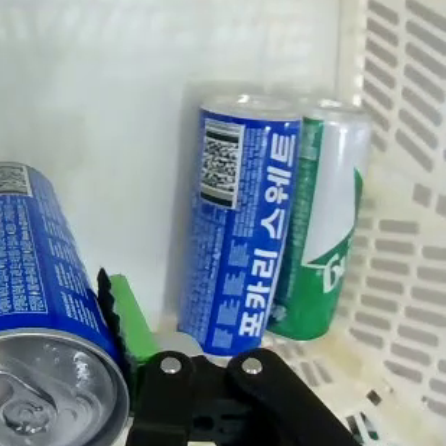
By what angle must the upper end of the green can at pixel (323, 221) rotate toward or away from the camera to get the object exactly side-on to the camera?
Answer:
Turn it away from the camera by 19 degrees.
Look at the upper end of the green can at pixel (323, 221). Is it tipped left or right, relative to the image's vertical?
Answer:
Right.
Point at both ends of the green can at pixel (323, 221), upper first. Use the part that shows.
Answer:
(339, 101) and (295, 339)
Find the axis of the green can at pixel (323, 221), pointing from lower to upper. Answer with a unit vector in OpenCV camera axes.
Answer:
[0.12, -0.93, -0.34]
